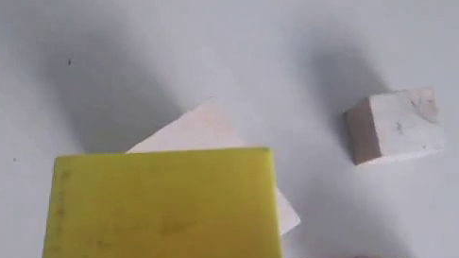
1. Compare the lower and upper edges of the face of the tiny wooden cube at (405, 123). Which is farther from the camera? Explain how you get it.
Normal (right, down, forward): (0.15, -0.23, -0.96)
Result: The upper edge
